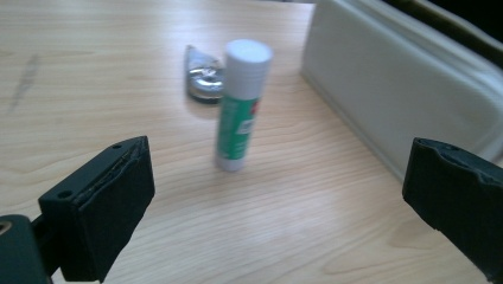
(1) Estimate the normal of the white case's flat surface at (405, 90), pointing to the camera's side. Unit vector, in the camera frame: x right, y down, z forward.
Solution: (-0.91, 0.24, -0.34)
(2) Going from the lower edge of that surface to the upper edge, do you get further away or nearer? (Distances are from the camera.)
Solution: Nearer.
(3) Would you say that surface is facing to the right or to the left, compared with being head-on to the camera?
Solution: Left.
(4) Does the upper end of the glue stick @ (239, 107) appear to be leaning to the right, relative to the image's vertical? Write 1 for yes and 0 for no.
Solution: 1
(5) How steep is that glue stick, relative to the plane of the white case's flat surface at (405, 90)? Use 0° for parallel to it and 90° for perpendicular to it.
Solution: 6°.
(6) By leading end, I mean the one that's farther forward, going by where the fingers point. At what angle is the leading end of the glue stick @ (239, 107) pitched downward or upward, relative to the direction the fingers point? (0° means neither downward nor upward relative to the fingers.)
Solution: 64° down.
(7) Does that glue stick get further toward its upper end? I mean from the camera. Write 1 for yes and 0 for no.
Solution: 0
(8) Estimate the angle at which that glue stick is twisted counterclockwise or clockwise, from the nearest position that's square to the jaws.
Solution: 12° CW.
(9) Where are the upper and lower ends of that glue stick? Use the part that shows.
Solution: (252, 40) and (227, 170)
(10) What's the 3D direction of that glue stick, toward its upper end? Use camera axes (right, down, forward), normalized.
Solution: (0.19, -0.71, -0.68)
